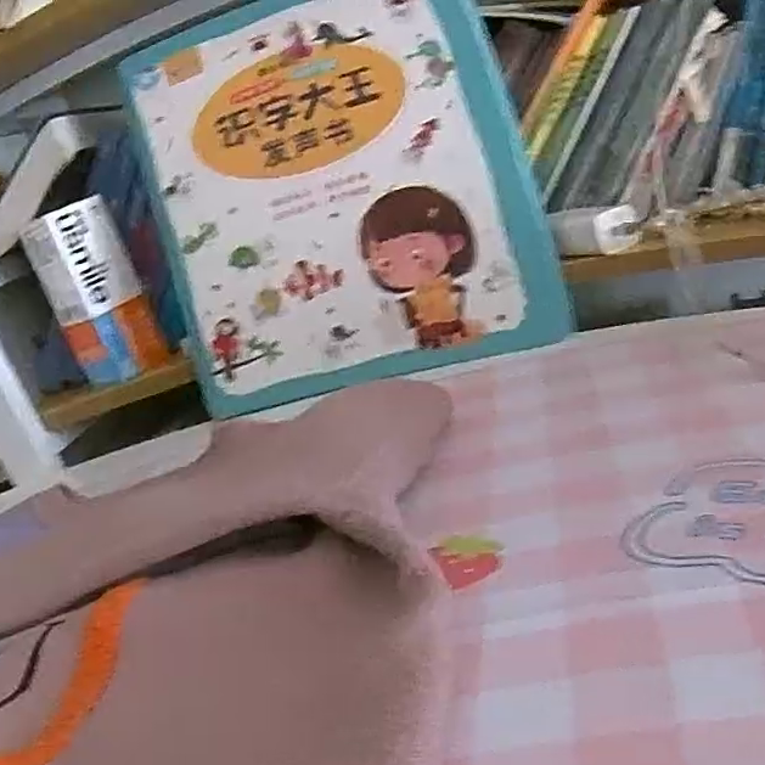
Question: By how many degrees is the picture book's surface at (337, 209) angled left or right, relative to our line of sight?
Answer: 20° left

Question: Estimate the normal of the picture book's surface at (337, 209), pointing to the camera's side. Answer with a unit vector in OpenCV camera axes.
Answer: (-0.29, 0.02, -0.96)

